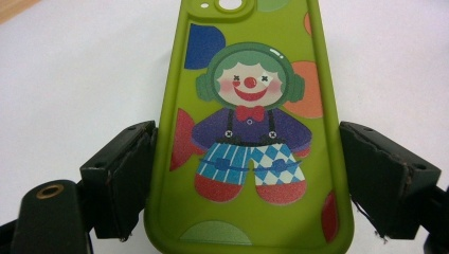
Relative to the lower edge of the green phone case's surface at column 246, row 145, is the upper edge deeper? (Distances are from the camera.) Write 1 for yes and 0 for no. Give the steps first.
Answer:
Normal (right, down, forward): x=-0.01, y=-0.37, z=-0.93
Result: 1
